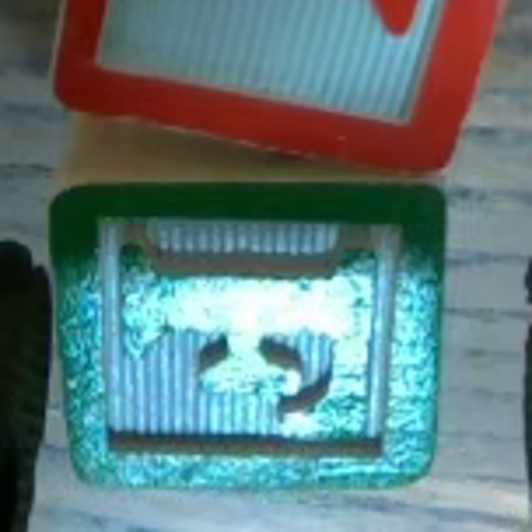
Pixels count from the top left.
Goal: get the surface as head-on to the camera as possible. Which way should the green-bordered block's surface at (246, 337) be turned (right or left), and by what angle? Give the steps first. Normal (right, down, forward): [-0.01, 0.51, -0.86]
Result: turn it 1 degree right
